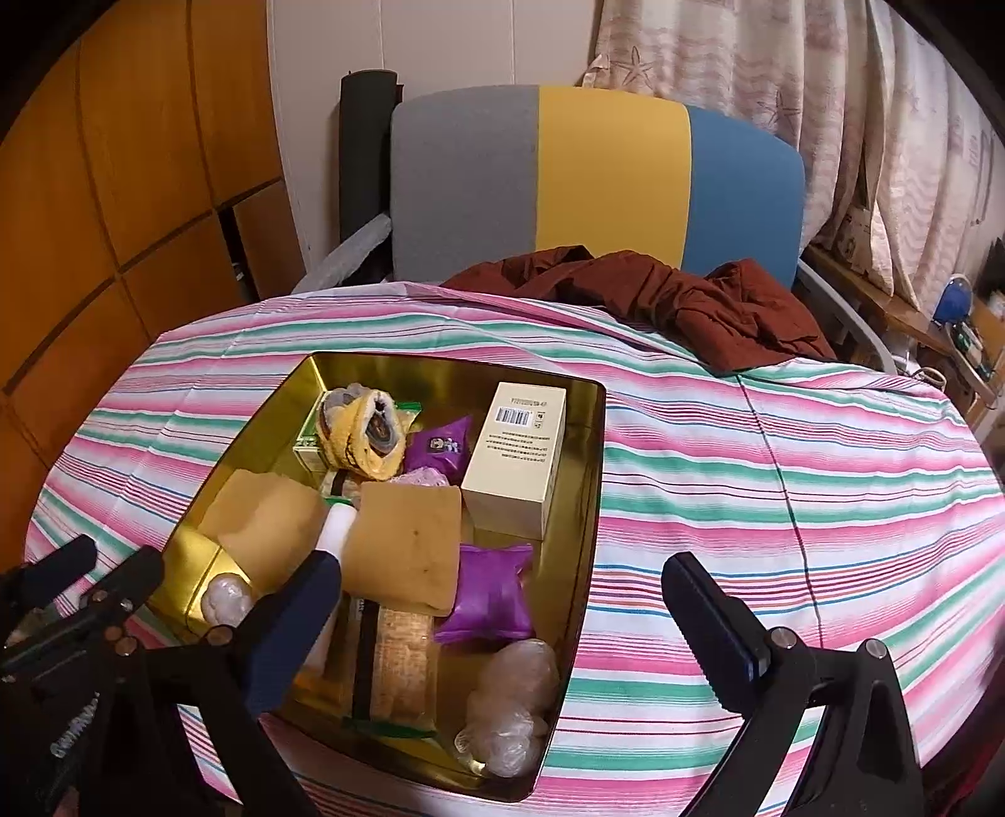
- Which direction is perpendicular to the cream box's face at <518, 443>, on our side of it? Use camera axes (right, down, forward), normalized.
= [-0.07, -0.71, -0.70]
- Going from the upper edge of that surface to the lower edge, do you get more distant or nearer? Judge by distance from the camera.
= Nearer.
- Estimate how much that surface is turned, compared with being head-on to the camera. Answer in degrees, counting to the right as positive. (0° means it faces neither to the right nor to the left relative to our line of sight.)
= -3
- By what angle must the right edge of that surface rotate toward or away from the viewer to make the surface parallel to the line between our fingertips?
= Turn it 5 degrees away from the viewer.
